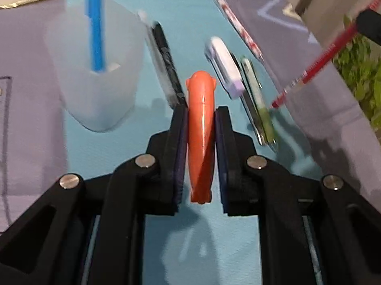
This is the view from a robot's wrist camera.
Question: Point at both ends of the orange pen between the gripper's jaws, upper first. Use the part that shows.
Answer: 200,71 and 203,203

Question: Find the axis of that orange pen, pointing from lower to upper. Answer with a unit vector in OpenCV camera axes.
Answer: x=0.00, y=-0.99, z=0.13

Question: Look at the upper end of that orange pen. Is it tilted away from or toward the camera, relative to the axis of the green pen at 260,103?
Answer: Toward.

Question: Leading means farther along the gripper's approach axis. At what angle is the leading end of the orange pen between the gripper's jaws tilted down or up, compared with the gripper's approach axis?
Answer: 46° up.

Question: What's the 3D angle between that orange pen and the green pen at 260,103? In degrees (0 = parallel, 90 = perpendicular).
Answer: 15°.

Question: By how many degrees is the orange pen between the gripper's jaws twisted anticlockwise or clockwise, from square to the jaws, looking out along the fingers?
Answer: 1° anticlockwise.

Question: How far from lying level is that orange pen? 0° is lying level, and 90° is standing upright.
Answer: 14°.

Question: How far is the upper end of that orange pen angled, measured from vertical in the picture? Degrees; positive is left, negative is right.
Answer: 1

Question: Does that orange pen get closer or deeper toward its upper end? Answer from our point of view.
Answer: Deeper.

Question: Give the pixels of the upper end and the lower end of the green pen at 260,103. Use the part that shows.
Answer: 243,56 and 275,151

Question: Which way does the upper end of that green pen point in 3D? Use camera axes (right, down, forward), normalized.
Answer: x=-0.15, y=-0.93, z=0.33

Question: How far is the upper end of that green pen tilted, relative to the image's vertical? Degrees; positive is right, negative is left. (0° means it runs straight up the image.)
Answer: -19

